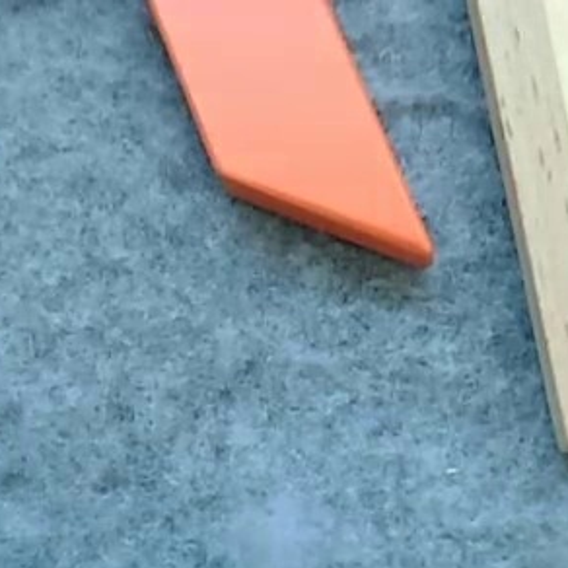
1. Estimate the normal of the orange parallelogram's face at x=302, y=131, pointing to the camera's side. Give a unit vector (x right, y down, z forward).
x=-0.14, y=-0.27, z=-0.95
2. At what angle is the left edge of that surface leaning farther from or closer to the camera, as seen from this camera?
farther by 8 degrees
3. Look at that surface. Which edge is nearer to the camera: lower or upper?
lower
